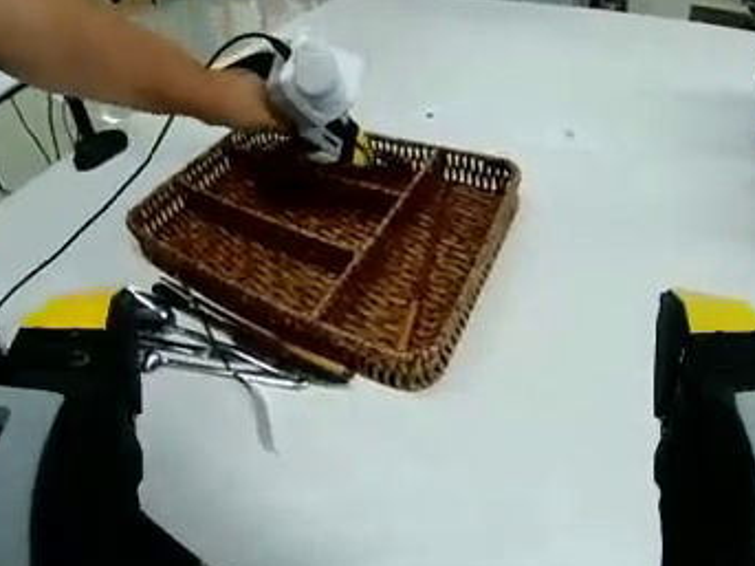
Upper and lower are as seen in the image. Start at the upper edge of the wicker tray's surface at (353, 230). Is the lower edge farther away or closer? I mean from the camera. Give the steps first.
Normal (right, down, forward): (-0.09, -0.62, -0.78)
Result: closer
